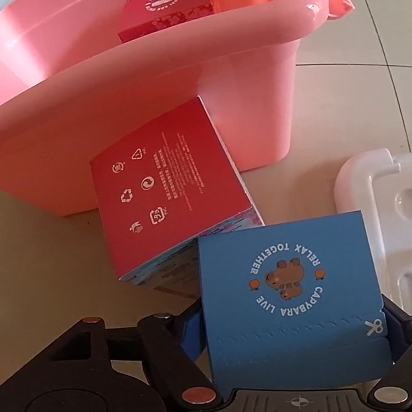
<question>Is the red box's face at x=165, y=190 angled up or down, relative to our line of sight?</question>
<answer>Up.</answer>
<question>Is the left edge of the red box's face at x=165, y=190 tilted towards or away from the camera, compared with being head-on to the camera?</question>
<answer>Away.</answer>
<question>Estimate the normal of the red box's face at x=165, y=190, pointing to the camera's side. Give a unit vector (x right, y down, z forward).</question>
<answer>[-0.32, -0.34, -0.88]</answer>
